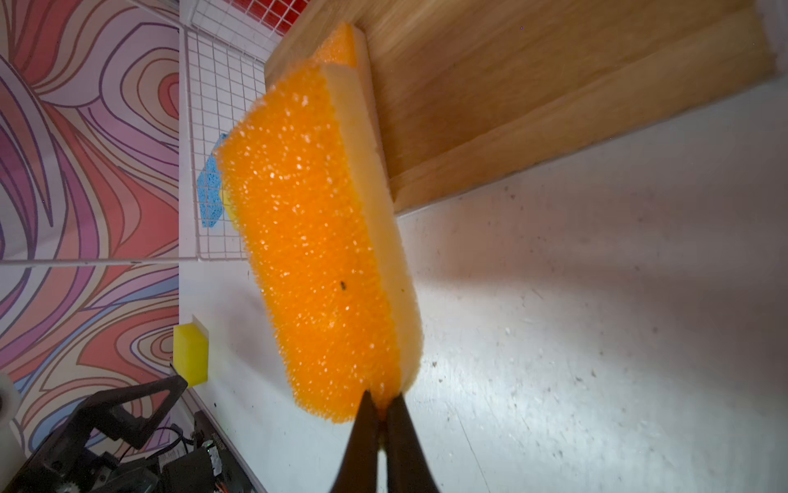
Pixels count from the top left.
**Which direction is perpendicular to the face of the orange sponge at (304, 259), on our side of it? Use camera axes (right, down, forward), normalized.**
(-0.49, 0.26, -0.83)

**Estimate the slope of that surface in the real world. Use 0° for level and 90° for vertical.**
15°

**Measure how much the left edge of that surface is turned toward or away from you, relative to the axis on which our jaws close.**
Away from me by 33°

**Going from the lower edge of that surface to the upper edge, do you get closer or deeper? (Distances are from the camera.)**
Closer

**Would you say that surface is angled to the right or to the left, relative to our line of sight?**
To the left

